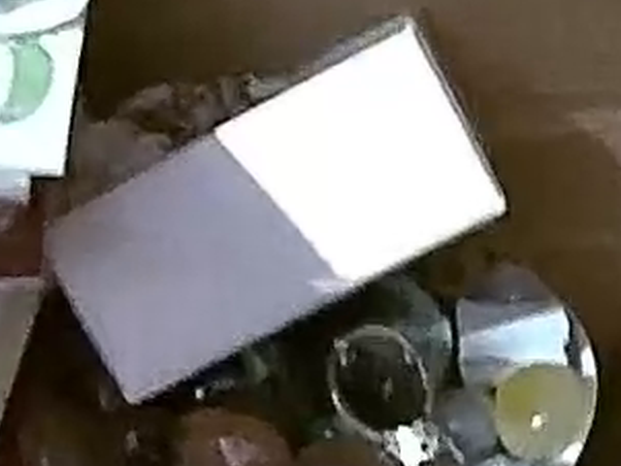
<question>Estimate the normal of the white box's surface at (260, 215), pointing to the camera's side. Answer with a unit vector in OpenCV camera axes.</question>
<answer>x=-0.06, y=0.26, z=-0.96</answer>
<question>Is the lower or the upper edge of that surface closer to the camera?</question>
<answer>upper</answer>
